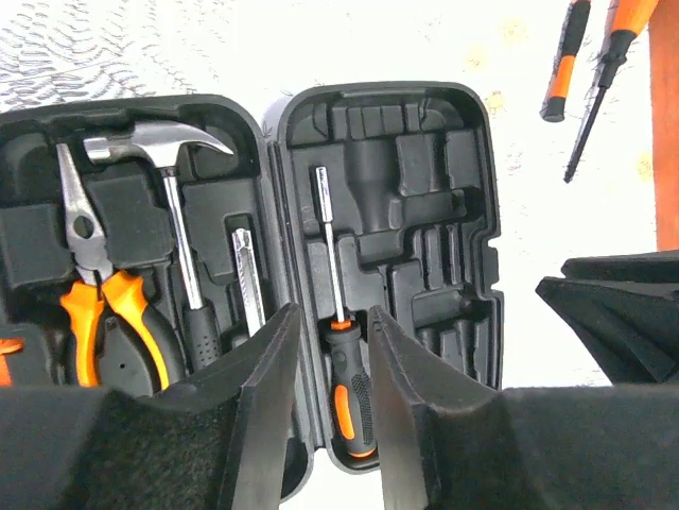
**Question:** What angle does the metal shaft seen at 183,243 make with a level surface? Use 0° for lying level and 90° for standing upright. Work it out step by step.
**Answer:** Ends: lower 196,309; upper 169,175
Axis, upper to lower (right, down, forward): x=0.13, y=0.97, z=0.20
Up: x=0.32, y=0.15, z=-0.93
Result: 0°

